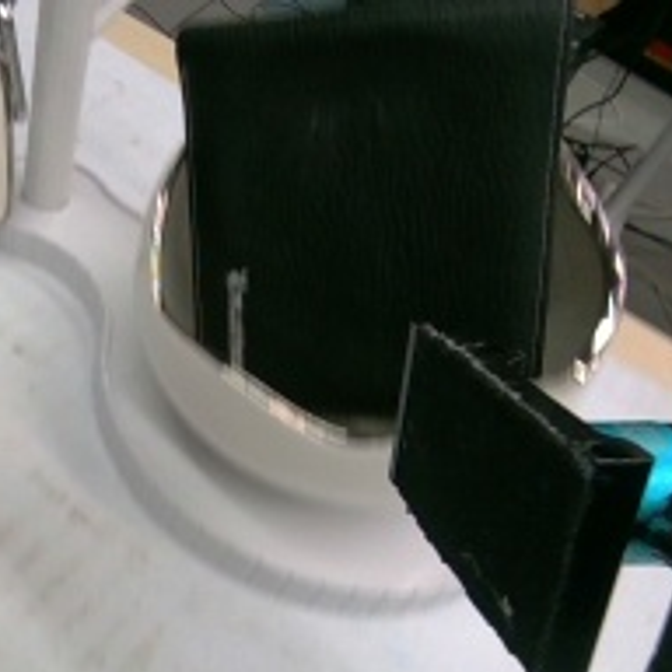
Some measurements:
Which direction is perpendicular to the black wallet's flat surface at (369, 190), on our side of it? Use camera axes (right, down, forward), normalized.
x=-0.16, y=0.18, z=-0.97
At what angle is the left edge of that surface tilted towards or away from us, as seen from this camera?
Away by 7 degrees
